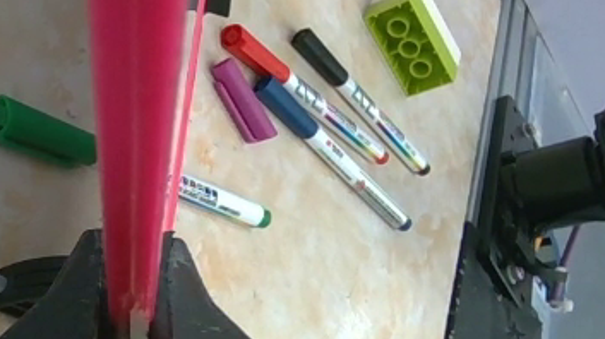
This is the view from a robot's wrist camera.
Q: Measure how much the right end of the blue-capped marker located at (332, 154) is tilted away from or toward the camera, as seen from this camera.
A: away from the camera by 44°
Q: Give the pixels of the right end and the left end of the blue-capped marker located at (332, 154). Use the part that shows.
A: (408, 229) and (259, 83)
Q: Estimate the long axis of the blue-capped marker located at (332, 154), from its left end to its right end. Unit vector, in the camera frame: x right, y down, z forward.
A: [0.54, 0.51, 0.67]
